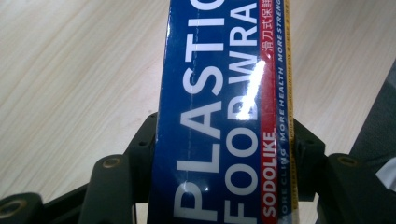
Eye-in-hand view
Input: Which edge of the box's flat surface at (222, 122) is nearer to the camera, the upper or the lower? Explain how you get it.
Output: Normal (right, down, forward): (-0.12, -0.21, -0.97)
Result: the lower edge
